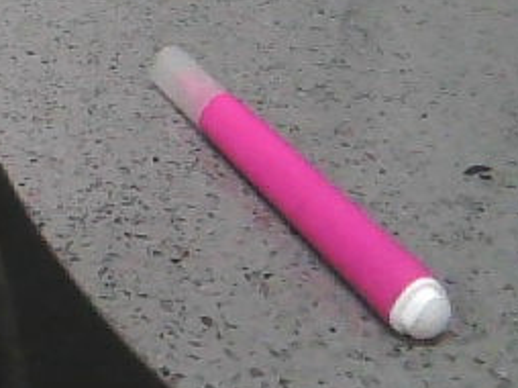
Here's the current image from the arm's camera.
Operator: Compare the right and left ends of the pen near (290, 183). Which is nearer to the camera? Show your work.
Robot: Ends: right (443, 331); left (157, 54)
Axis, left to right (right, down, forward): [0.49, 0.52, -0.69]
Result: The right end.
